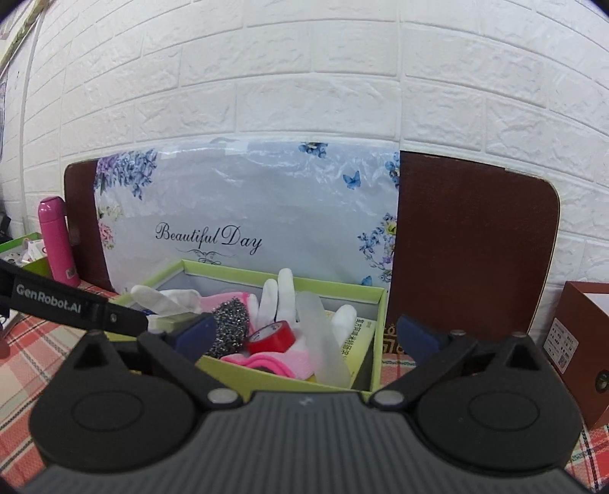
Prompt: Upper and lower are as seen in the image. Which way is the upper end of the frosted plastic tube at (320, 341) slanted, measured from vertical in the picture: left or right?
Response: left

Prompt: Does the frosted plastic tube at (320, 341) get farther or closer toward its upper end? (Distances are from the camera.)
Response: farther

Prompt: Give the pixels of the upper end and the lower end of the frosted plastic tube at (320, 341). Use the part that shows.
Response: (304, 290) and (336, 391)

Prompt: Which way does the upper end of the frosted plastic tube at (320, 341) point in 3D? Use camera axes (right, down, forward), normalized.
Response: x=-0.15, y=-0.35, z=0.92

